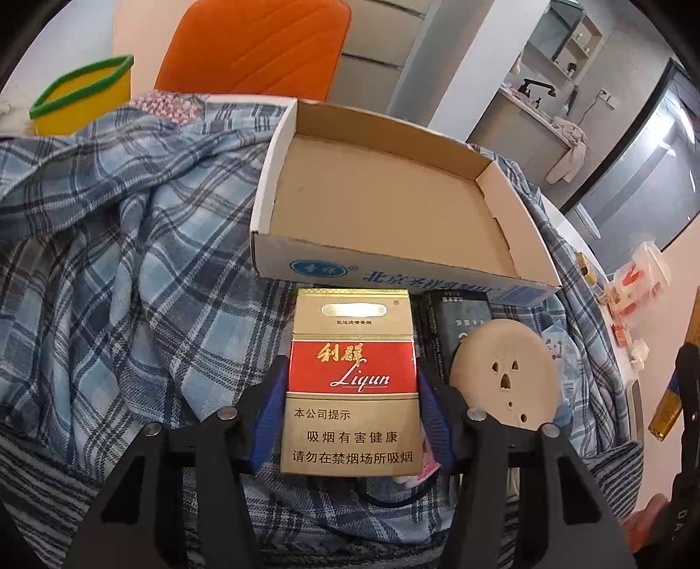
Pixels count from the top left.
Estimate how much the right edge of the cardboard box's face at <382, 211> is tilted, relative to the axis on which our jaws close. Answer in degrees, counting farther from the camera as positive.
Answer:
15
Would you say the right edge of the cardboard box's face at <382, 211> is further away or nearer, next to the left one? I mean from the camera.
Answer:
further away
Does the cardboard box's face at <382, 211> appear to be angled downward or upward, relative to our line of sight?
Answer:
up
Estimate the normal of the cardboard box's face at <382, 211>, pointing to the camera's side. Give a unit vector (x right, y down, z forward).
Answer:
(0.28, -0.48, -0.83)
